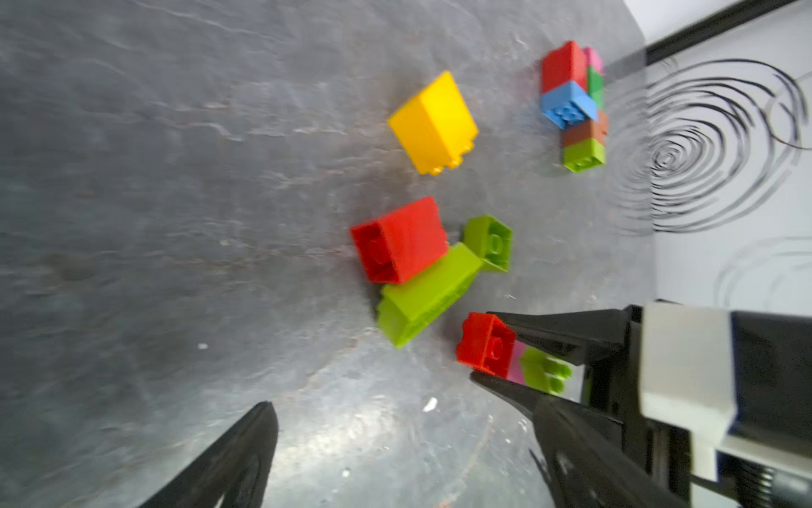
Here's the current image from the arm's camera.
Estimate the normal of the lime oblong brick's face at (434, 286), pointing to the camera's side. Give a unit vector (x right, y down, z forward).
(0.26, -0.62, -0.74)
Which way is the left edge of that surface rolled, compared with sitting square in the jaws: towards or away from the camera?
towards
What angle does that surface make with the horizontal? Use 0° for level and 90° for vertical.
40 degrees
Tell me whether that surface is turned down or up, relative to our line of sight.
up
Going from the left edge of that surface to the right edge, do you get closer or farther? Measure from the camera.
farther
